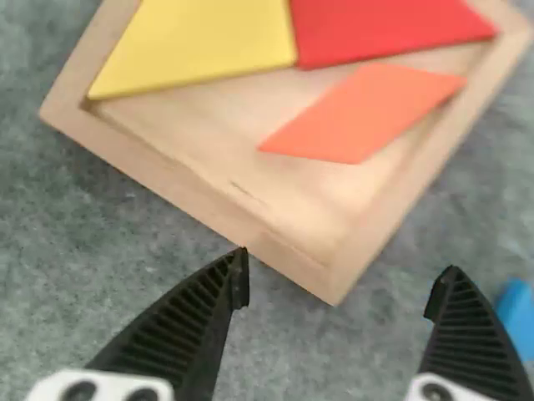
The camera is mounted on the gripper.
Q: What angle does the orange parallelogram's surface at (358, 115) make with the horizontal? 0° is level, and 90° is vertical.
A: 5 degrees
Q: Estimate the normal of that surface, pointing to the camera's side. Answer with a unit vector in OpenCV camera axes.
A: (0.00, 0.23, -0.97)
